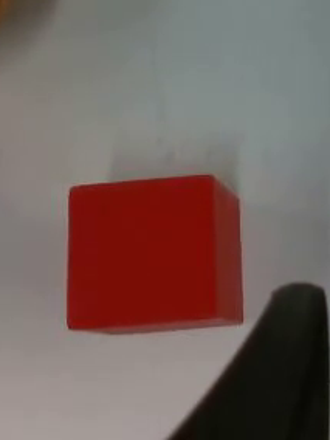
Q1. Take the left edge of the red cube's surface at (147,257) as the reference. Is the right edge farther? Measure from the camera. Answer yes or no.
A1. No

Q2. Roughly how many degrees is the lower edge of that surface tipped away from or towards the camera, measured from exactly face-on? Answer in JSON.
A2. {"direction": "towards", "degrees": 8}

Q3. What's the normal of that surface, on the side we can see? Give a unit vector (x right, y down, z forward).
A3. [-0.27, -0.17, -0.95]

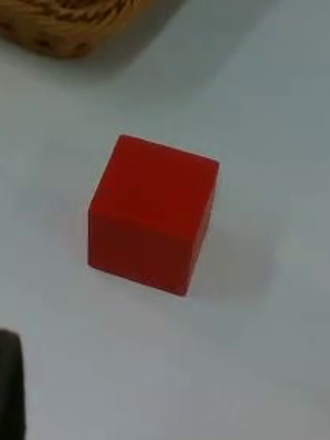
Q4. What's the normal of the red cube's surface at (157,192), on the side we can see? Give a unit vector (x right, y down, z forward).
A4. [0.06, -0.58, -0.81]

